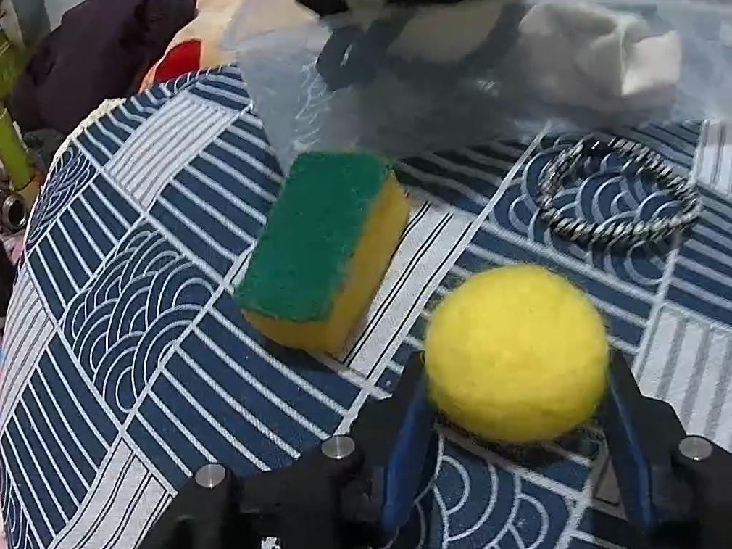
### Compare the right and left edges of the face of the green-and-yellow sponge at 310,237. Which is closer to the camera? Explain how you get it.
Normal (right, down, forward): x=-0.19, y=-0.50, z=-0.85
Result: The right edge

